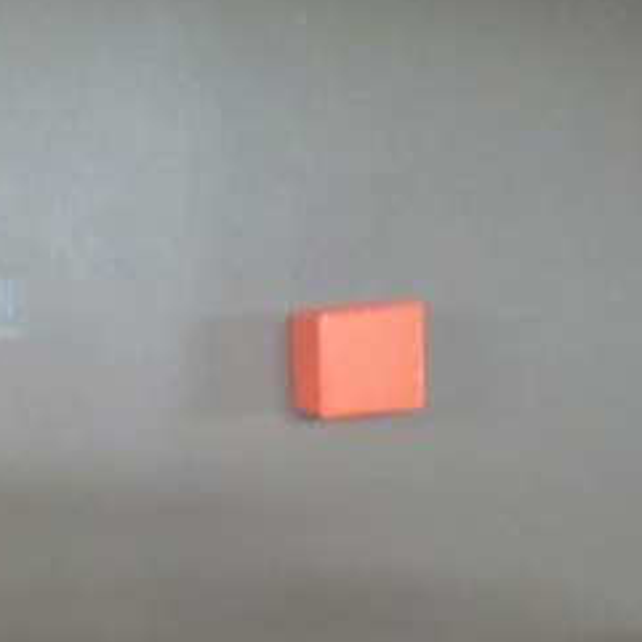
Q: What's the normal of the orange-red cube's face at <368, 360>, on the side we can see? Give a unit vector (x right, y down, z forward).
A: x=0.28, y=0.00, z=-0.96
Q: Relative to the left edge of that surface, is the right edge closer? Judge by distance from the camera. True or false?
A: False
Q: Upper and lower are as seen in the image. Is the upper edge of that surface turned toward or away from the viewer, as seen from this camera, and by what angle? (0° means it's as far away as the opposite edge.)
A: Toward by 3 deg
